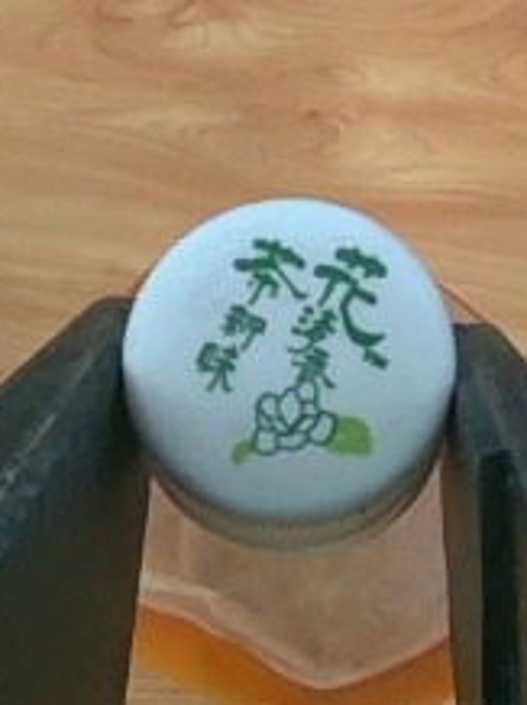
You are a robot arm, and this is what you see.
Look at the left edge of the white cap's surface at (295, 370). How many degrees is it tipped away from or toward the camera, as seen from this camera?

2 degrees away.

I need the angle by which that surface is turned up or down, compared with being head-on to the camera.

14 degrees up.

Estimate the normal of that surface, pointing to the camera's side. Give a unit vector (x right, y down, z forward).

[-0.06, -0.25, -0.97]

